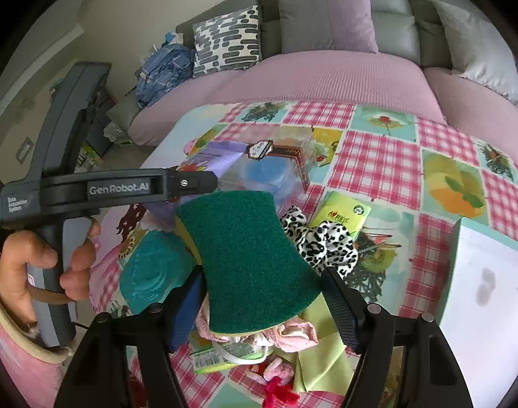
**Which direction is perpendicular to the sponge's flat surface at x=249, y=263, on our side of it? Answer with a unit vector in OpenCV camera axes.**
x=0.18, y=-0.58, z=-0.80

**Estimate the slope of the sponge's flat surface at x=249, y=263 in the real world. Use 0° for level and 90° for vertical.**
30 deg

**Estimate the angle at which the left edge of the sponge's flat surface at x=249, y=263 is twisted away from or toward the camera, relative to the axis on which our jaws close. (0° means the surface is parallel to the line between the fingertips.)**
toward by 11 deg

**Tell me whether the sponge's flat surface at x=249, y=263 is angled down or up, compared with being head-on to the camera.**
up

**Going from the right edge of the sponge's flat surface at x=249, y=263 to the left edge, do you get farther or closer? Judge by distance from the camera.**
closer

